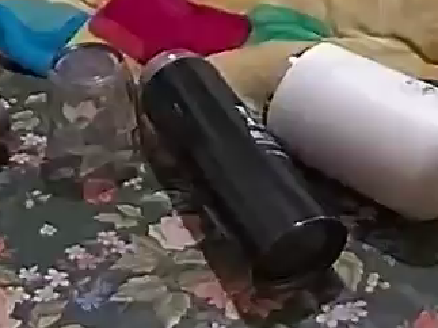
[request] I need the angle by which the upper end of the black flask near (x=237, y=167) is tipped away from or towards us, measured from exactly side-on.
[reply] away by 42 deg
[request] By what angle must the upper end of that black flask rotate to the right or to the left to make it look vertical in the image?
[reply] turn it right by 35 deg
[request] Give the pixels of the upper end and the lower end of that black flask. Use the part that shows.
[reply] (x=159, y=55) and (x=317, y=277)
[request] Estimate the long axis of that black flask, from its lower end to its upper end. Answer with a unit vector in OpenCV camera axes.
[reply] (-0.41, -0.63, 0.66)
